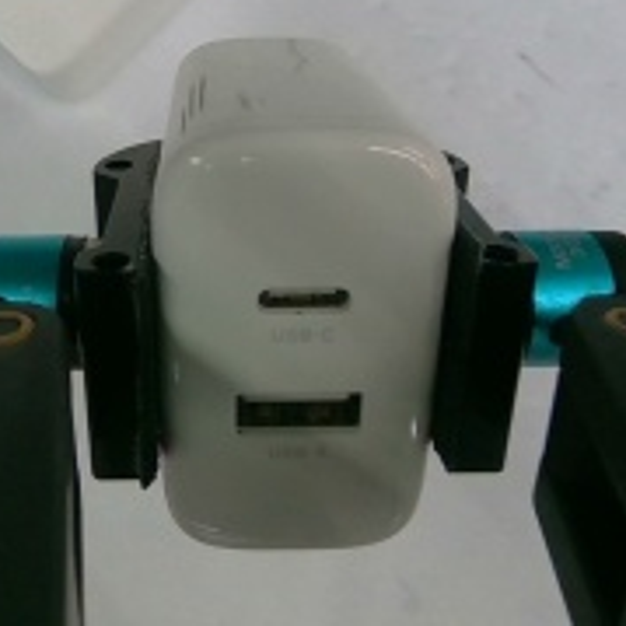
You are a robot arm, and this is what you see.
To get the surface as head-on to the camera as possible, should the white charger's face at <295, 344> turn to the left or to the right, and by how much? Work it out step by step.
Normal (right, down, forward): [0.13, 0.43, -0.89]
Result: Turn it left by 7 deg
